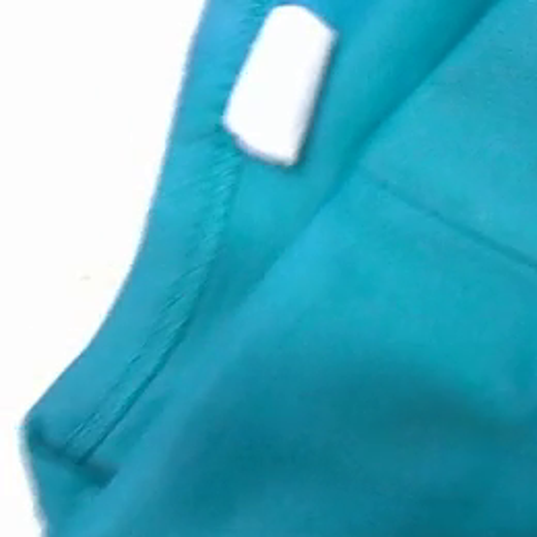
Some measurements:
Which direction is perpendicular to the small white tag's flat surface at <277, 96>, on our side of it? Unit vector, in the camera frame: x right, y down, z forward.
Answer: (-0.27, -0.15, -0.95)
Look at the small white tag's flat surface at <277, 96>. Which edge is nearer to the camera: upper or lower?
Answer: Lower.
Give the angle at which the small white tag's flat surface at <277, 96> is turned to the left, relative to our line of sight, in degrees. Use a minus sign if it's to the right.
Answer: 15
